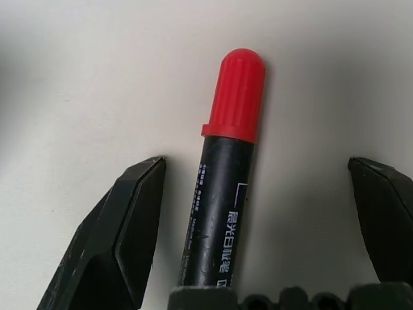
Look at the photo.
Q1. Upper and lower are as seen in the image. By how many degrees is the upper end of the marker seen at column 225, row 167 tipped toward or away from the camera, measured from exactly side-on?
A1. away from the camera by 5 degrees

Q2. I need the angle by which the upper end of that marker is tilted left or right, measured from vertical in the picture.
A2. right by 10 degrees

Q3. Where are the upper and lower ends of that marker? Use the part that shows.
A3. column 245, row 49 and column 204, row 289

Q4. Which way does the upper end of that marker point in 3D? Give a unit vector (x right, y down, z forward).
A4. [0.18, -0.98, 0.10]

